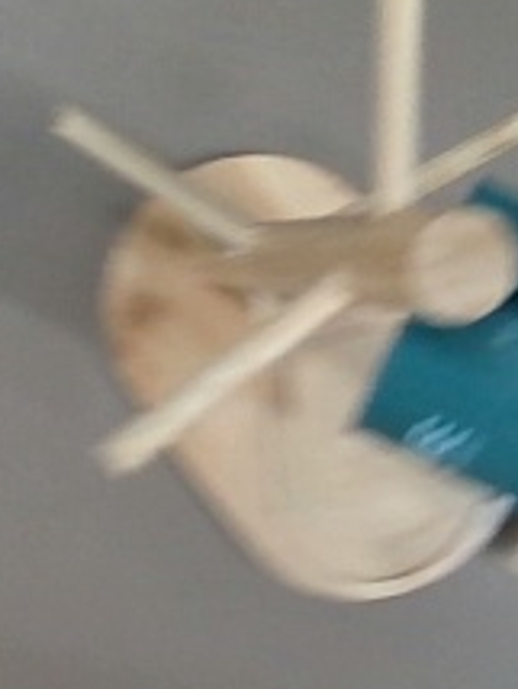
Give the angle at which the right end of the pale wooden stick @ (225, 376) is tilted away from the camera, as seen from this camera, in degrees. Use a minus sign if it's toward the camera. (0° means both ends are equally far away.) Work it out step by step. Ends: right (349, 282); left (104, 469)
Axis, left to right (right, down, forward): x=0.72, y=-0.55, z=0.42
Result: 23
